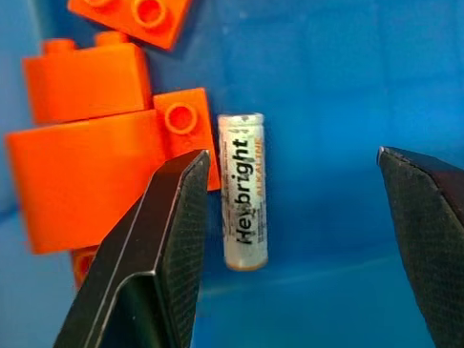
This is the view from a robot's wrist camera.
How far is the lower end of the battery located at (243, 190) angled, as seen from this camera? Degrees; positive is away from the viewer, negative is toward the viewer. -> 14
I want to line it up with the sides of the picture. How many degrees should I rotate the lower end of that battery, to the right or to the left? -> turn it left by 3°
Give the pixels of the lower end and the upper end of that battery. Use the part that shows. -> (248, 270) and (238, 114)
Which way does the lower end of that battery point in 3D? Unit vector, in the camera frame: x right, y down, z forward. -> [0.06, 0.98, 0.19]
